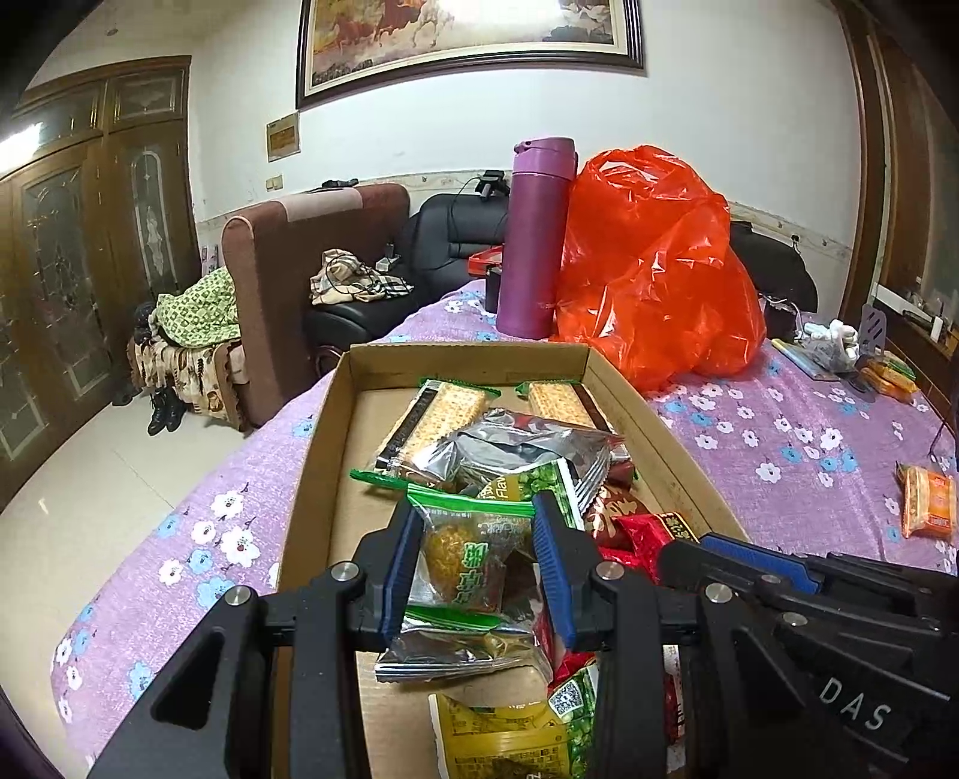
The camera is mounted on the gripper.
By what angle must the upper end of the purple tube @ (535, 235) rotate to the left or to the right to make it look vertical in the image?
Turn it to the left by 6 deg.
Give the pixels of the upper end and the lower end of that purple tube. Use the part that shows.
(544, 135) and (523, 337)
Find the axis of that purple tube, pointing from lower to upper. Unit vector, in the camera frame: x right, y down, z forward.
x=0.08, y=-0.91, z=-0.41
